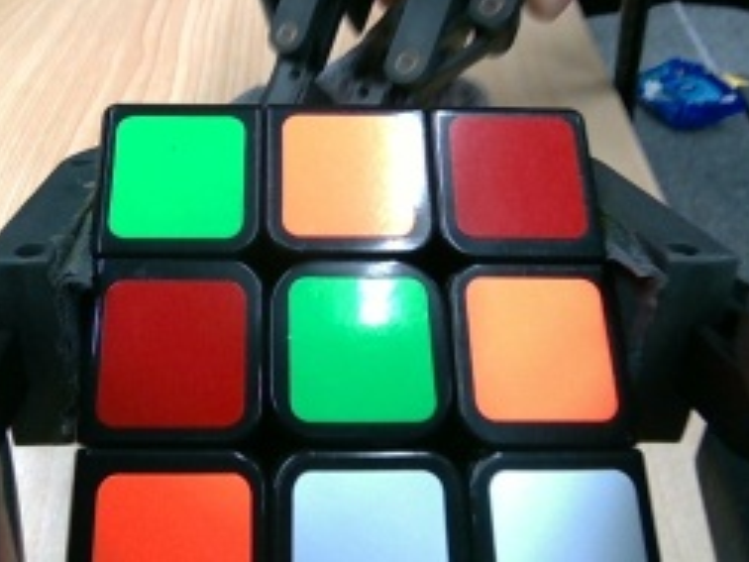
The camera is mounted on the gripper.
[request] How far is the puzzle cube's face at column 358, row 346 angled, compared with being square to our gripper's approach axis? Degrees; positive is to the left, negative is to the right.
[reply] 2
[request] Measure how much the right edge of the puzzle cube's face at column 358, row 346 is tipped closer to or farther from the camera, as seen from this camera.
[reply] 5° farther from the camera
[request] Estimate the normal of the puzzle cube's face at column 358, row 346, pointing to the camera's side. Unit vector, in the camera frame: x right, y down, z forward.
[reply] [0.11, -0.19, -0.97]
